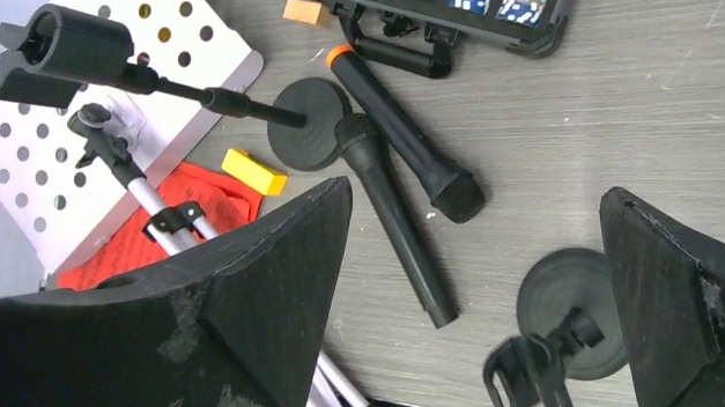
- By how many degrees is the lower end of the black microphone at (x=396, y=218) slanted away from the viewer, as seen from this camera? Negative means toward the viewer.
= -8
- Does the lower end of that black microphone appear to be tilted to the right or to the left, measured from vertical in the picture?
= right
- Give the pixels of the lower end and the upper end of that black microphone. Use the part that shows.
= (x=447, y=323) and (x=347, y=115)
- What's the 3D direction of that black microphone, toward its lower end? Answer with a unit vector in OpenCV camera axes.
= [0.42, 0.89, -0.18]
